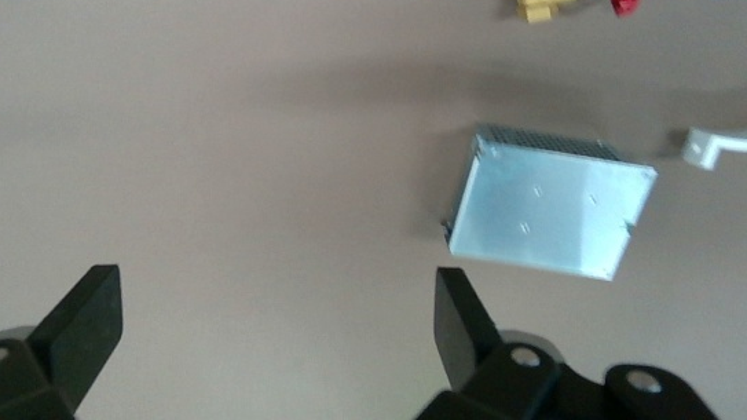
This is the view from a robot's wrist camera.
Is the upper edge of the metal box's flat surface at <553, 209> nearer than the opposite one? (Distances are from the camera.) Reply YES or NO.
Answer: YES
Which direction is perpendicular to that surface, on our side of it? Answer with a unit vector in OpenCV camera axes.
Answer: x=0.04, y=0.52, z=-0.85
